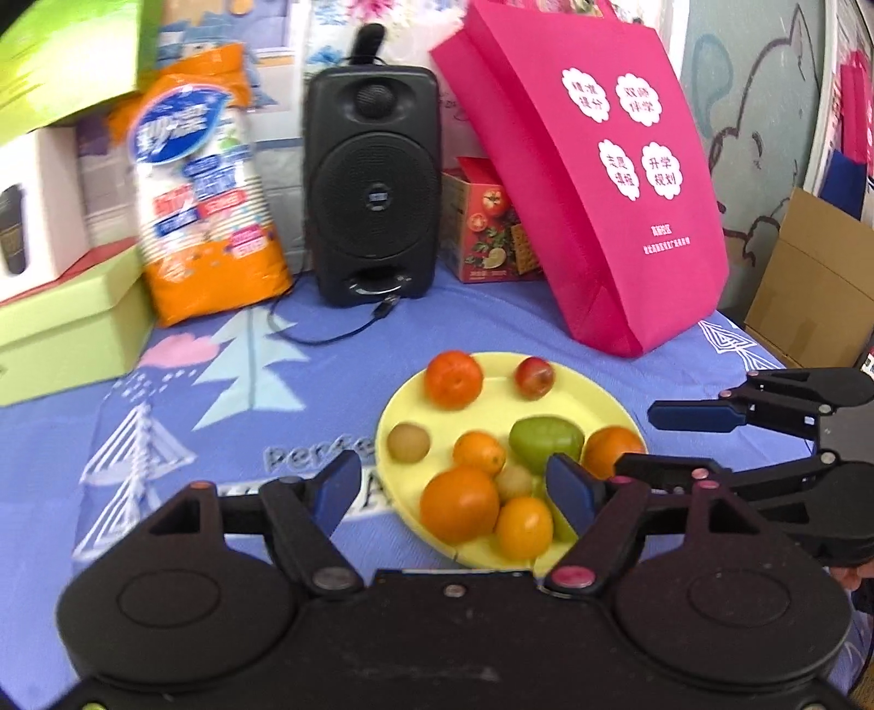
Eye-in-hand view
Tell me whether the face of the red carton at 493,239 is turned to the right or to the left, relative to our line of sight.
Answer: To the right
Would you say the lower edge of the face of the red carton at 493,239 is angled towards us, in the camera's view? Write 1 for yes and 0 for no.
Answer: 0
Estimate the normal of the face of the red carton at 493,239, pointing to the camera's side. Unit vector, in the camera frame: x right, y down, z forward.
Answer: x=0.26, y=0.54, z=-0.80
